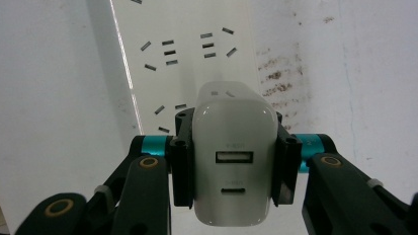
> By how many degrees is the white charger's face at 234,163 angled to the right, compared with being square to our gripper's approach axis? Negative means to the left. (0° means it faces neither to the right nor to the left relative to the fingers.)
0
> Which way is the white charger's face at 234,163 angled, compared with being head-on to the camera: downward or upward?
Down
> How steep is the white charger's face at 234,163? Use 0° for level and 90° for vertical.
8 degrees
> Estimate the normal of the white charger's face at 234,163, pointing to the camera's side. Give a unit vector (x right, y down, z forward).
[0.03, 0.28, -0.96]
